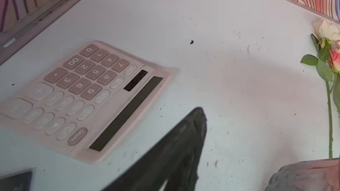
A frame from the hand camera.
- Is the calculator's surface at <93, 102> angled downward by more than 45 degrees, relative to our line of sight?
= Nope.
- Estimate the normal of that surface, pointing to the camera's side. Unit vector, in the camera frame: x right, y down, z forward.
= (-0.07, -0.44, -0.90)
